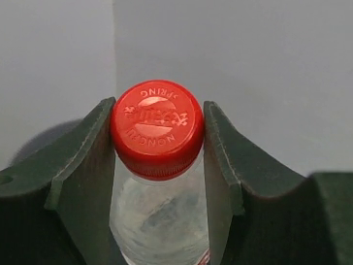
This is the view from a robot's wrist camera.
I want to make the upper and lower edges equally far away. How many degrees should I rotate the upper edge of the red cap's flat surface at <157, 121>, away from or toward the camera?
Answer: Turn it toward the camera by 24°
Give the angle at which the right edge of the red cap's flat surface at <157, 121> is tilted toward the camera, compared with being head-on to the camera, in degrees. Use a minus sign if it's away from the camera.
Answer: 4
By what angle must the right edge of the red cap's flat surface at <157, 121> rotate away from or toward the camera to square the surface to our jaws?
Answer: Turn it away from the camera by 1°
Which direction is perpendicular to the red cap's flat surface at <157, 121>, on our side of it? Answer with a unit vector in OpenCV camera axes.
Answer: [-0.02, -0.37, -0.93]
